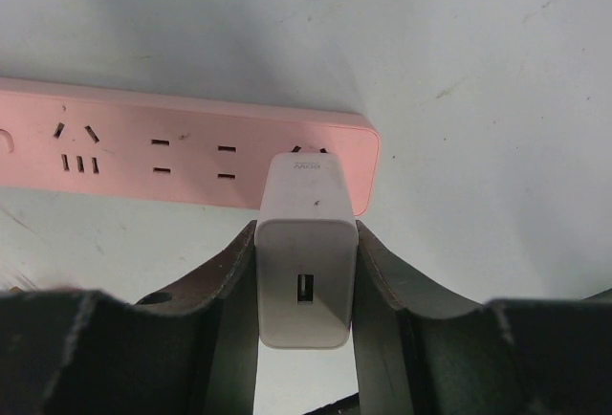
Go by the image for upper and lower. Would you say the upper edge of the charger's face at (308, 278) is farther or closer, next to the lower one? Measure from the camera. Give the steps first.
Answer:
Normal (right, down, forward): x=0.03, y=0.39, z=-0.92
Result: Closer.
